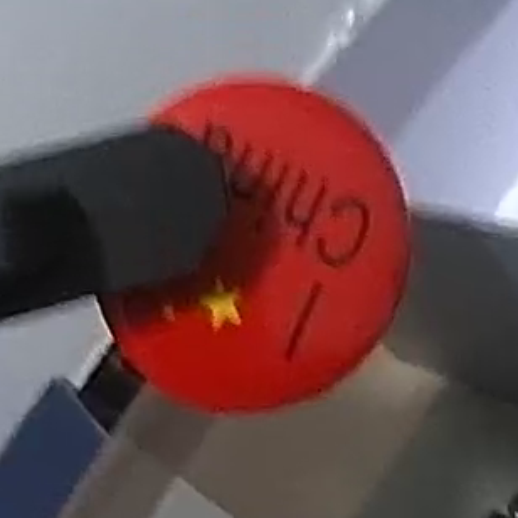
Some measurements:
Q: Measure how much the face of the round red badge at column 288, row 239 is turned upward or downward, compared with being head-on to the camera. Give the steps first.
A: Normal (right, down, forward): x=0.06, y=0.09, z=-0.99
Result: downward by 4°
